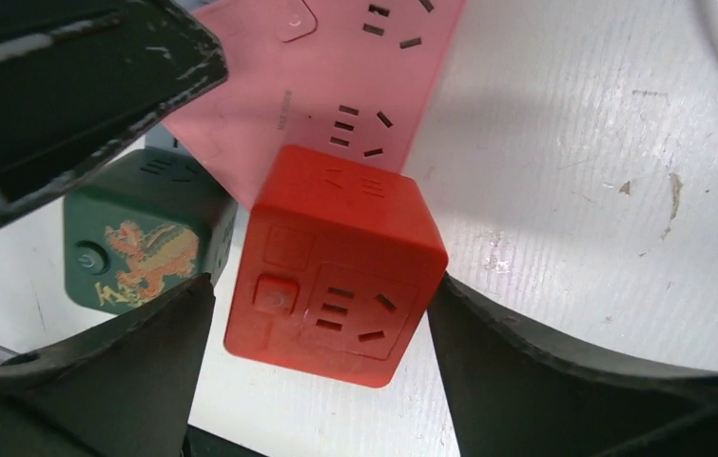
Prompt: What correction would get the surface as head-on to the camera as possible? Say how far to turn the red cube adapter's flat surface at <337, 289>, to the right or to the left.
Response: Turn it 1° left.

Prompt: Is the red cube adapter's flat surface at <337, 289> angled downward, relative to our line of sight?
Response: Yes.

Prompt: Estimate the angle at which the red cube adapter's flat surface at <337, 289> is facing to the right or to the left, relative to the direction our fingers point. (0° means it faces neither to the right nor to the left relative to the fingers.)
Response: 1° left.

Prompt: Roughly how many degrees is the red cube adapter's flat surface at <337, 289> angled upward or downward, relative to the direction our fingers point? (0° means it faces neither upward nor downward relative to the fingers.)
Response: 26° up.

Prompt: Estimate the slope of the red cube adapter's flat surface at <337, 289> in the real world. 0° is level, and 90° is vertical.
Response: 20°.

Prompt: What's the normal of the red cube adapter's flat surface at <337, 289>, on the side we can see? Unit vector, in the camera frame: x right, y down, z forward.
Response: [0.06, 0.41, -0.91]

